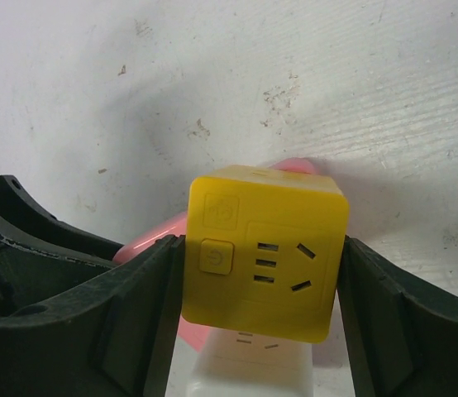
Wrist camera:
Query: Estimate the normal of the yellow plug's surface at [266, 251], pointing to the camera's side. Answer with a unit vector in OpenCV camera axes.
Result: (-0.21, 0.16, -0.97)
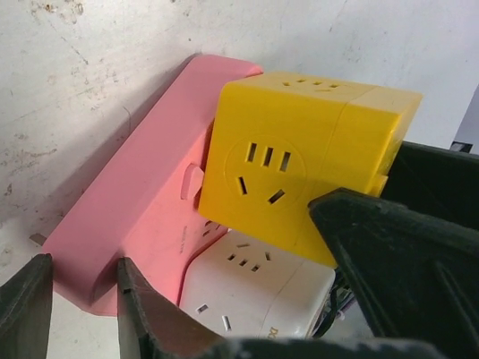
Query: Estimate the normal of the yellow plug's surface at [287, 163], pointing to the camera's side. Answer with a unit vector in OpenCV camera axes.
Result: (-0.43, 0.24, -0.87)
